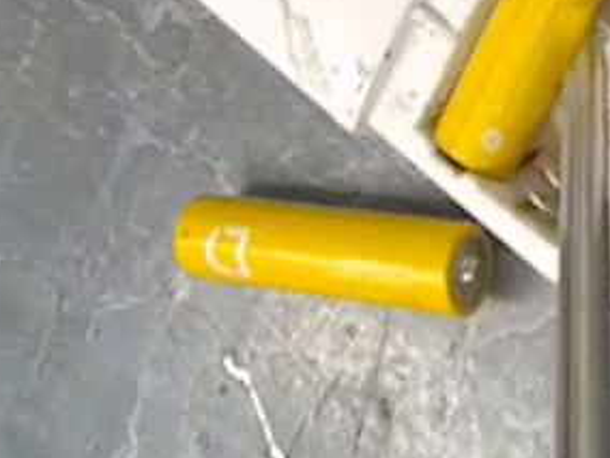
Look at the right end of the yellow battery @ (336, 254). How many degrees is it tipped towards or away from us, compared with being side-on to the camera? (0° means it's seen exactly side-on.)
towards by 36°
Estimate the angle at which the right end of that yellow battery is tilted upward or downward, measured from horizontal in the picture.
down by 8°
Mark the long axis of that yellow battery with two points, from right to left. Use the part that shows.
(490, 275) and (177, 233)
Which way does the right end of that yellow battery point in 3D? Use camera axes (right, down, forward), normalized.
x=0.79, y=0.11, z=-0.60
